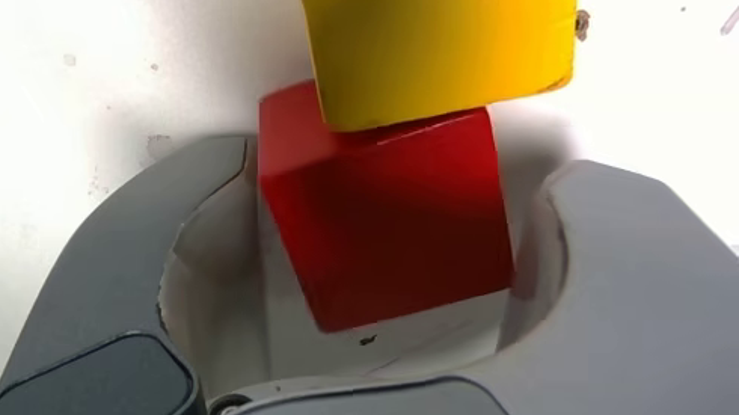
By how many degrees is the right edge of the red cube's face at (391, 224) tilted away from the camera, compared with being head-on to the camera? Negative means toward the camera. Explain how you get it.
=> Normal (right, down, forward): x=0.12, y=0.48, z=-0.87
Result: 10
